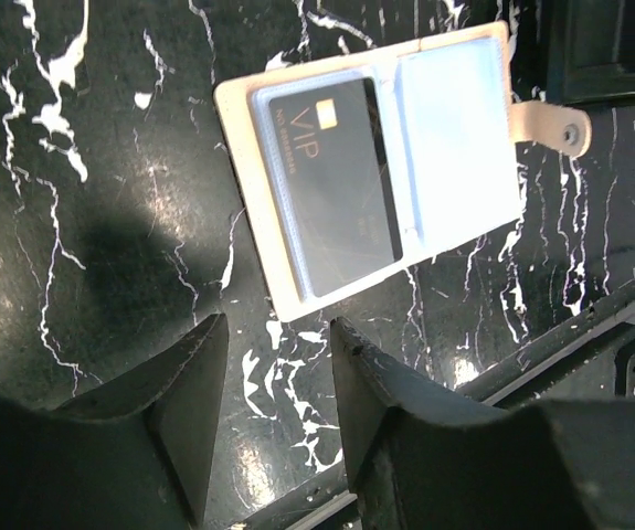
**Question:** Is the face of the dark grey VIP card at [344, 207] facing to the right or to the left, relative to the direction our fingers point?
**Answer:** right

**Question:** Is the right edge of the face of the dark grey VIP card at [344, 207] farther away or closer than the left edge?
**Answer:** farther away

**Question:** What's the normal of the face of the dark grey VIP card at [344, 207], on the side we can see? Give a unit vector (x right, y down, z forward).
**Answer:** x=0.50, y=0.16, z=-0.85

